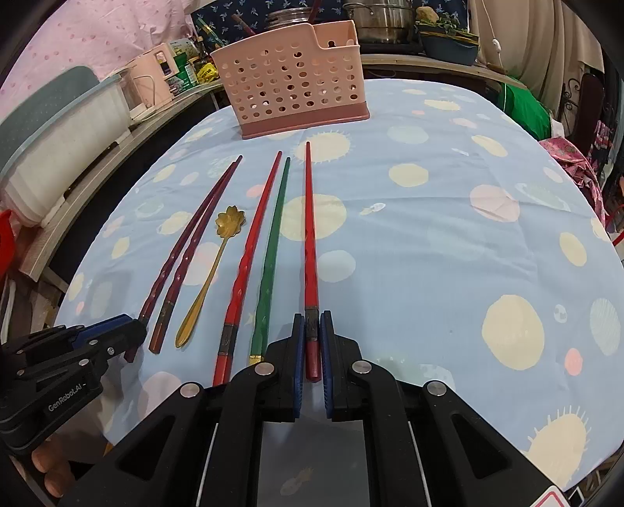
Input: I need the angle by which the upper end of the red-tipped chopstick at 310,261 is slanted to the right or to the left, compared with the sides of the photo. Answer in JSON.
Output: {"direction": "left", "degrees": 1}
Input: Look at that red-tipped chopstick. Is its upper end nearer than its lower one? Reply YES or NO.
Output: NO
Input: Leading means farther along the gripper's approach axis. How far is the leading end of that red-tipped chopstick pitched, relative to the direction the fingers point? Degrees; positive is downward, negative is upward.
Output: -37
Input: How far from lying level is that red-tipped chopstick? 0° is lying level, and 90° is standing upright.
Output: 2 degrees.
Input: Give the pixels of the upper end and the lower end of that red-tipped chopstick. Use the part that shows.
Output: 307,141 and 313,382
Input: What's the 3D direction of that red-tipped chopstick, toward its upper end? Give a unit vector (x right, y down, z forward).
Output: [-0.02, -0.76, 0.64]
